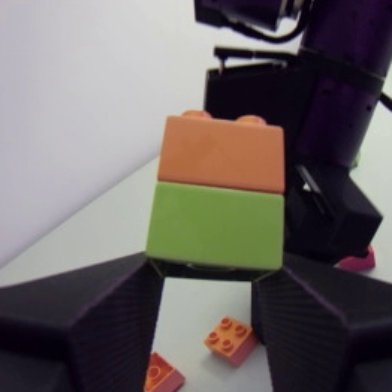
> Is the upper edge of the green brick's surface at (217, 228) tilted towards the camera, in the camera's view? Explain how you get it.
Normal (right, down, forward): [-0.01, -0.26, -0.97]
Result: no
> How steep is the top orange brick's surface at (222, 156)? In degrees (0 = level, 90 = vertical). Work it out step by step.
Normal (right, down, forward): [0.01, -0.22, -0.97]
Up: [-0.41, -0.79, -0.46]
Result: 52°
